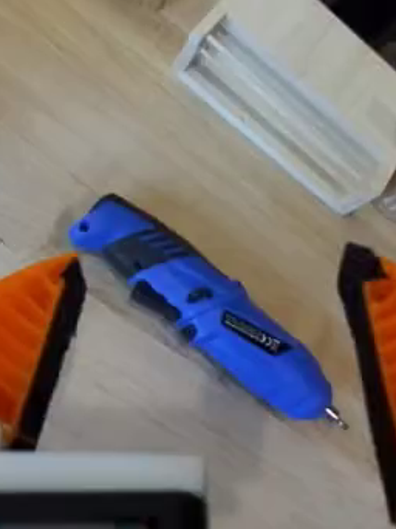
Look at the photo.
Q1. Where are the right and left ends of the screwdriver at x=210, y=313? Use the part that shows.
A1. x=339, y=425 and x=87, y=207

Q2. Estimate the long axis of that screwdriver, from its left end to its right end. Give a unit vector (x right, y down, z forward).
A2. [0.76, 0.65, 0.03]

